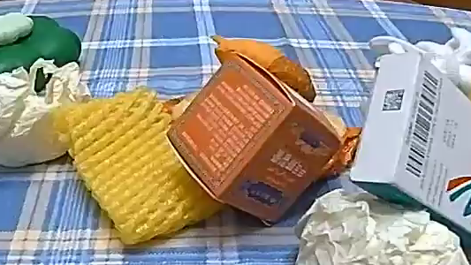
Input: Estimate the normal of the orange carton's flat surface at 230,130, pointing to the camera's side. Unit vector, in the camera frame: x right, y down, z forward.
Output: (-0.56, -0.35, -0.75)
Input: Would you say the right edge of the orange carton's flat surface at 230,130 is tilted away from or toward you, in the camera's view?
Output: toward
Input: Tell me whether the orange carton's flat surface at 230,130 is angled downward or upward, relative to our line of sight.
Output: up
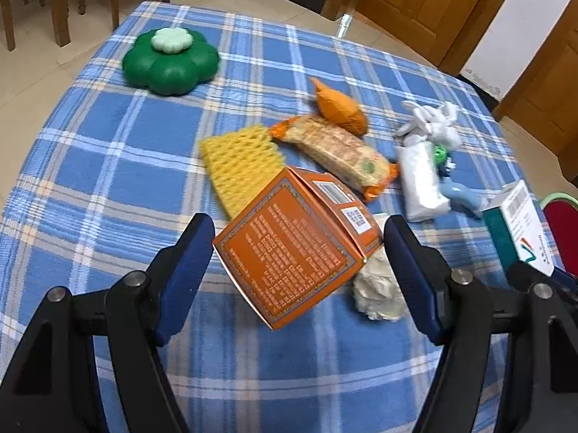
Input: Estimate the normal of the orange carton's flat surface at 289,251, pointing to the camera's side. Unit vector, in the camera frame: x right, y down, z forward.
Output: (-0.38, 0.06, -0.92)
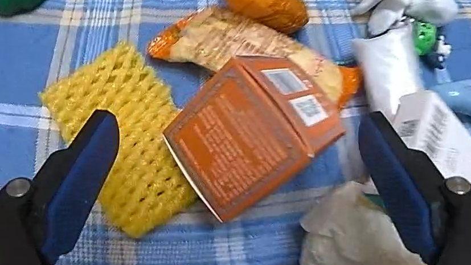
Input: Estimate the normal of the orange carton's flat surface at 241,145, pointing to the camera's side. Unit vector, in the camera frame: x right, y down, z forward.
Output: (-0.48, 0.15, -0.87)
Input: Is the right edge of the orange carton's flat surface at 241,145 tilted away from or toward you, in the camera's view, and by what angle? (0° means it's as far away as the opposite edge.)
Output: 28° toward
